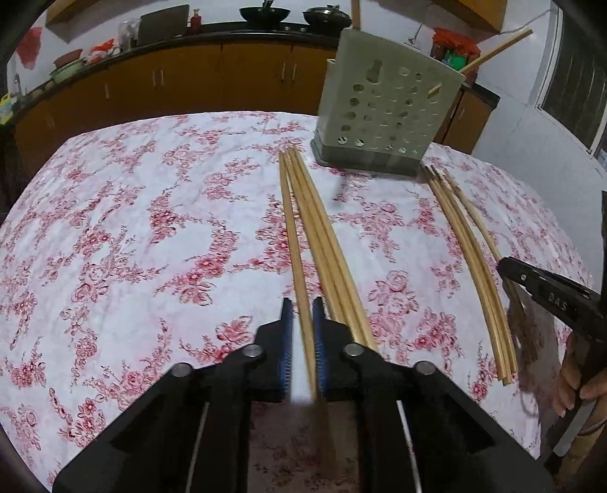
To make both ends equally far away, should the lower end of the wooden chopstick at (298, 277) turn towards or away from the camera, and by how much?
Turn it 41 deg away from the camera.
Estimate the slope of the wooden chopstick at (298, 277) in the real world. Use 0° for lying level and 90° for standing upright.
0 deg.
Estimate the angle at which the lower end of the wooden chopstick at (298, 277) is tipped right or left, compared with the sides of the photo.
9 deg right.
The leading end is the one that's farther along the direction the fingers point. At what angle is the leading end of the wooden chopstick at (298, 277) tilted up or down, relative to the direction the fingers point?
37 deg up.
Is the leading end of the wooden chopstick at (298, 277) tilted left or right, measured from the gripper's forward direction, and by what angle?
10 deg left.
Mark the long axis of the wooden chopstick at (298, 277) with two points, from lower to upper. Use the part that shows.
(318, 400) and (280, 153)
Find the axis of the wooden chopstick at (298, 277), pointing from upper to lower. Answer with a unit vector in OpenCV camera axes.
(0.14, 0.79, -0.60)
